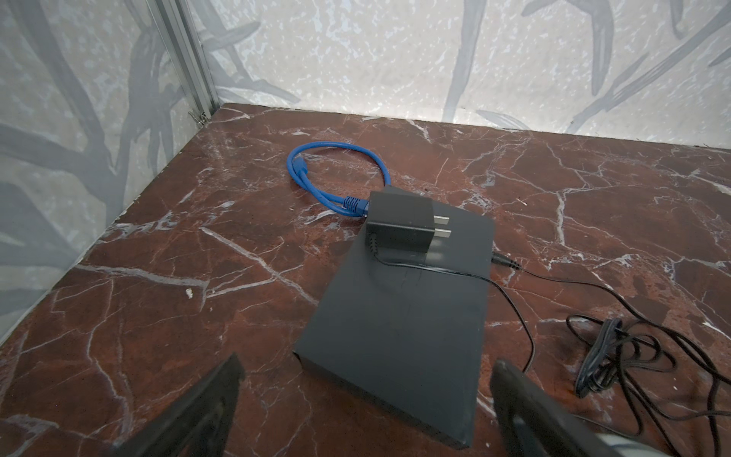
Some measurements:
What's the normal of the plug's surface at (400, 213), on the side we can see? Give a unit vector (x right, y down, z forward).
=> x=0.07, y=-0.63, z=-0.77
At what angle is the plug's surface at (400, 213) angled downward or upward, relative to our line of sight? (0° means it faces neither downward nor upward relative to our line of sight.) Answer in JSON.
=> {"direction": "up", "degrees": 43}
